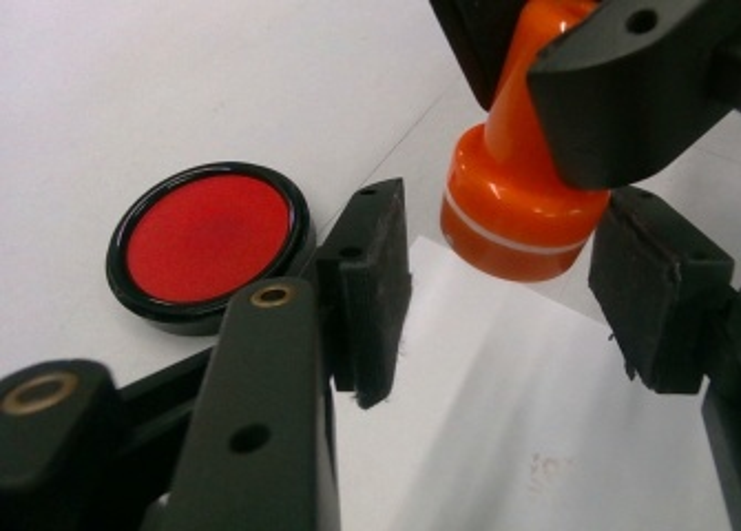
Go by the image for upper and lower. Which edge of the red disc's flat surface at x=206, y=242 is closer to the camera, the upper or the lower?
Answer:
lower
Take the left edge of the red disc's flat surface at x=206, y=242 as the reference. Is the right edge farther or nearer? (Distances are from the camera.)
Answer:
nearer
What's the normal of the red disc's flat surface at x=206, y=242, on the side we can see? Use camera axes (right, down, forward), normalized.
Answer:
(-0.16, -0.54, -0.82)
